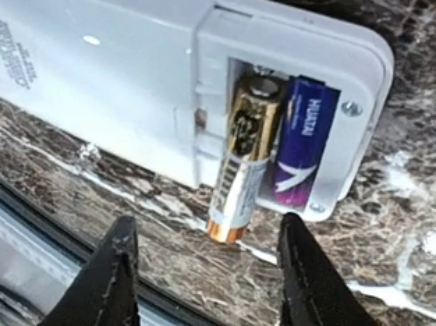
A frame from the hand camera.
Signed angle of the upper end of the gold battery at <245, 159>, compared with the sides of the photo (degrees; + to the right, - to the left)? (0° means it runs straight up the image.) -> 13
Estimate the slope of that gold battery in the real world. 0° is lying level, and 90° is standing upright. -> 11 deg
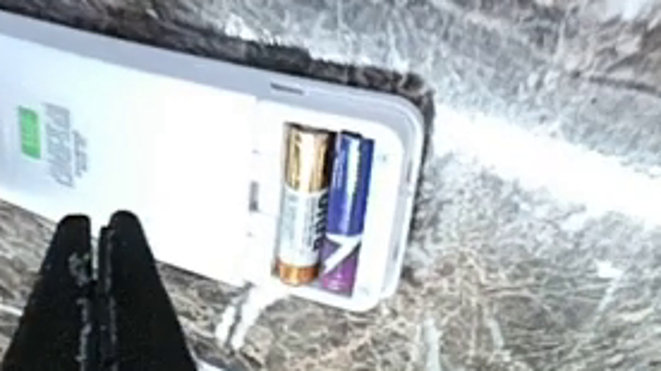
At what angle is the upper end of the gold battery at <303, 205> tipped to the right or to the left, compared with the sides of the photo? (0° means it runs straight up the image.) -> 6 deg right
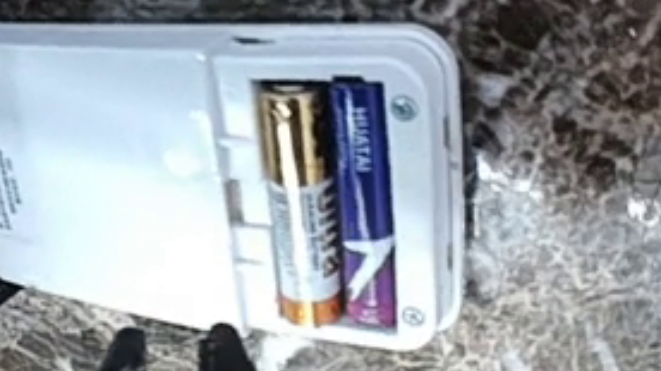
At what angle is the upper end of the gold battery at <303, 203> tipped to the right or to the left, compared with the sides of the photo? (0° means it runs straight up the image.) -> 6 deg left
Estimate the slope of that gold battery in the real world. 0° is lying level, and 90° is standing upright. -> 0 deg
